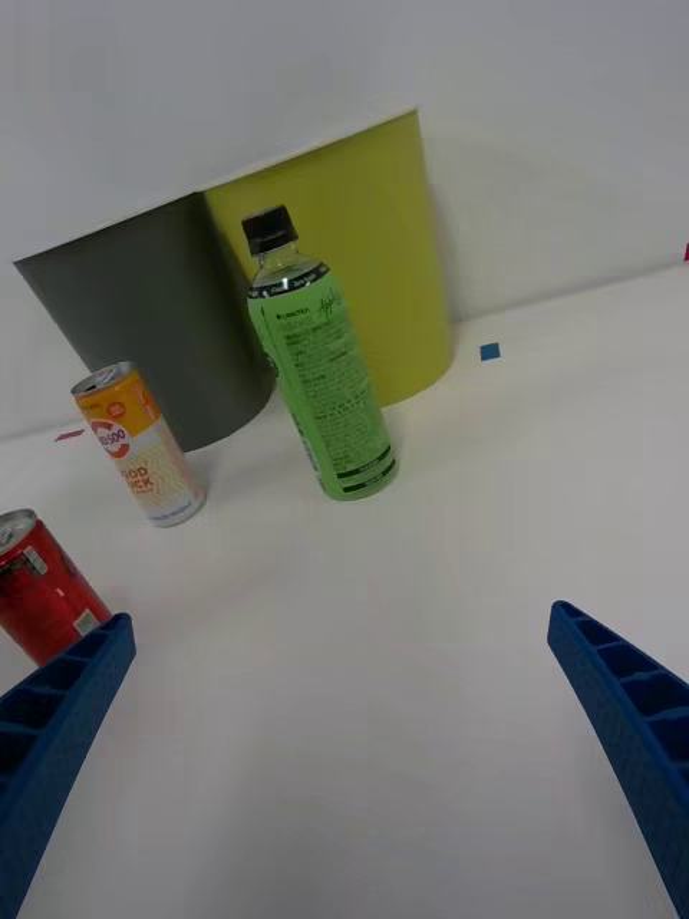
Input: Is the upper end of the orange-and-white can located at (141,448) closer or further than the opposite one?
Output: closer
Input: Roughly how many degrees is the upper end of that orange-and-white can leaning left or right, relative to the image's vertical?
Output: left by 29 deg
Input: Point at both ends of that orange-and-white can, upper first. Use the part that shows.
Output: (98,370) and (182,521)
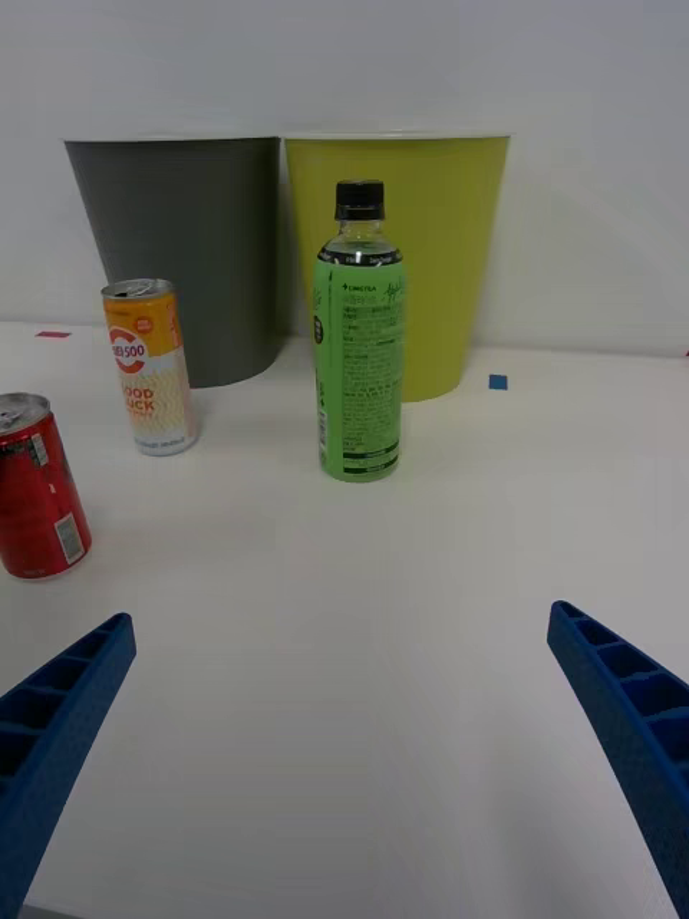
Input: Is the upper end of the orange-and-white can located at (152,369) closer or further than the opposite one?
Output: closer
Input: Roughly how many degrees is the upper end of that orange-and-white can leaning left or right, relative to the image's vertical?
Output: left by 9 deg
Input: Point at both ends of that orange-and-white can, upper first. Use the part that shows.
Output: (137,279) and (166,454)
